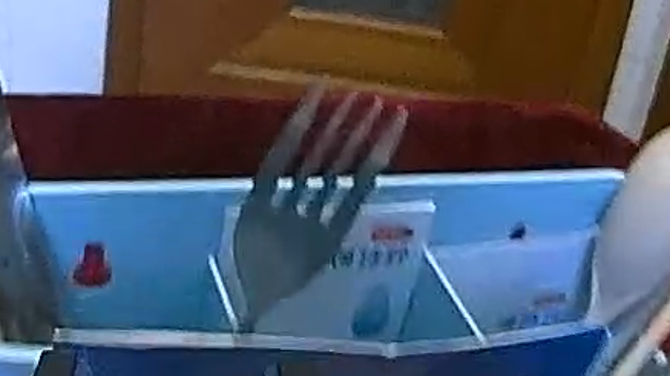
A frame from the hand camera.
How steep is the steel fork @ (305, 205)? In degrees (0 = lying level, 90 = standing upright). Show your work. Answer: Ends: upper (375, 85); lower (234, 323)
Axis, lower to upper (right, down, forward): (0.48, -0.80, -0.37)
Up: (0.17, -0.86, -0.49)
Result: 71°.
